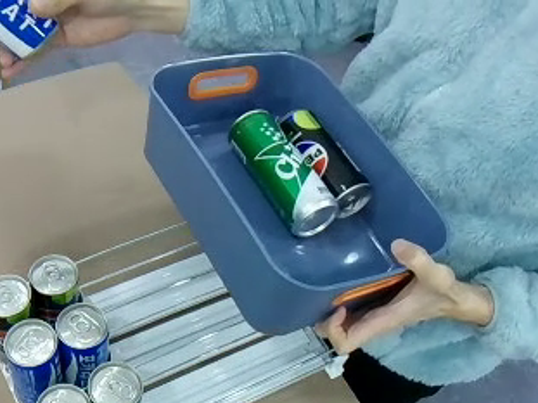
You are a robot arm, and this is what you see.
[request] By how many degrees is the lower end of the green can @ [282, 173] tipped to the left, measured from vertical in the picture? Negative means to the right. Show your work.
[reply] Ends: lower [323, 230]; upper [241, 116]
Result: -36
